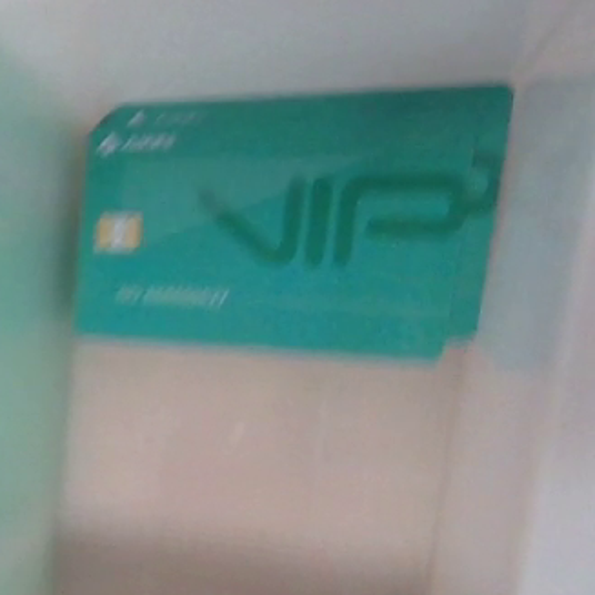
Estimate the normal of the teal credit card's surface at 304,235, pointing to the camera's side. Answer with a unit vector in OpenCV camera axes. [0.01, -0.04, -1.00]
